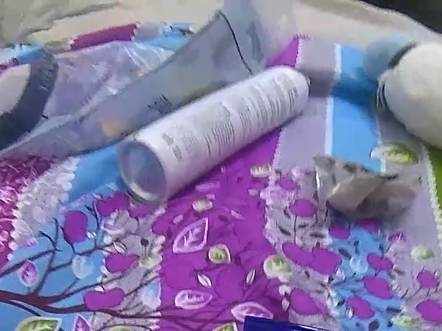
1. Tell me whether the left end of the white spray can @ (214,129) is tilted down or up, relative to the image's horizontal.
down
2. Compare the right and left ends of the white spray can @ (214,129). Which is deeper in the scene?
right
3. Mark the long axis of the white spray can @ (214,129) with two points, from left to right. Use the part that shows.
(127,187) and (307,80)
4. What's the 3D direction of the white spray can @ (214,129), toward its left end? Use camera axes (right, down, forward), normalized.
[-0.62, 0.43, -0.65]
